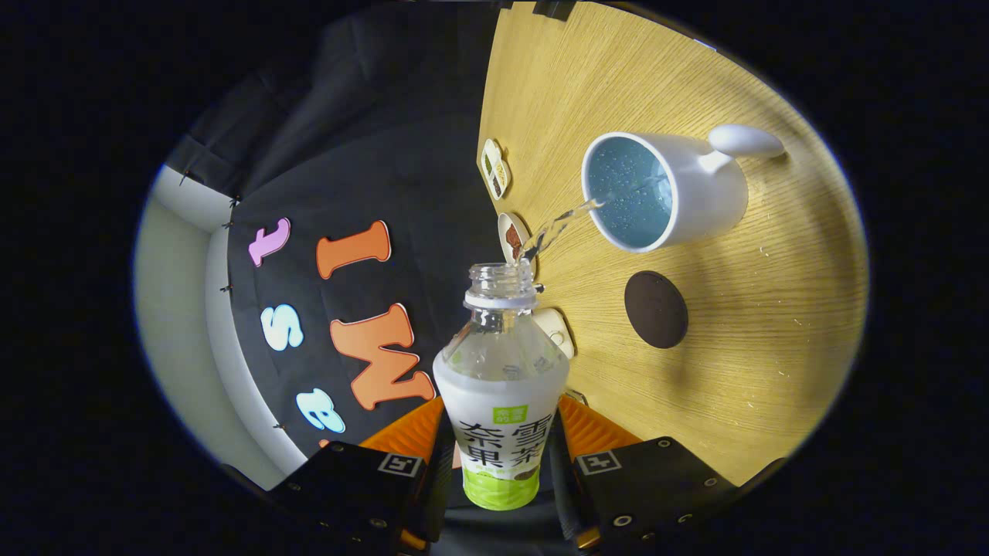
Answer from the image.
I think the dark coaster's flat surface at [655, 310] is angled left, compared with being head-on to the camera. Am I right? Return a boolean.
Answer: True
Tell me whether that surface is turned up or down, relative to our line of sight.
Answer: Down
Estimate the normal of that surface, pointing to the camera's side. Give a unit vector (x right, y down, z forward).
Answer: x=-0.95, y=0.23, z=-0.20
